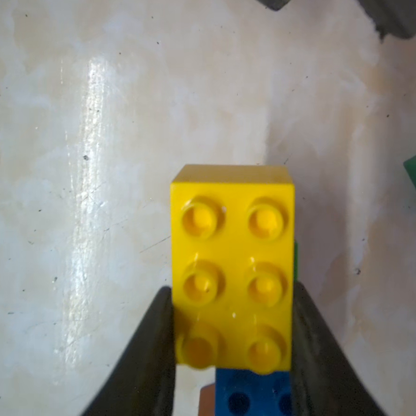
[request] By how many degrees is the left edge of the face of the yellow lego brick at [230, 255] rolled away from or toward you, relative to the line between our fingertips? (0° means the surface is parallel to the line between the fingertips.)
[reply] away by 3 deg
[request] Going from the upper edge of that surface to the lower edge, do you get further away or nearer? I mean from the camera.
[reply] further away
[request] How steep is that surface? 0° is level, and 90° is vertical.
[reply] 6 deg
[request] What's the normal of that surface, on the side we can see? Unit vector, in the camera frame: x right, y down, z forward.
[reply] (-0.13, 0.26, -0.96)
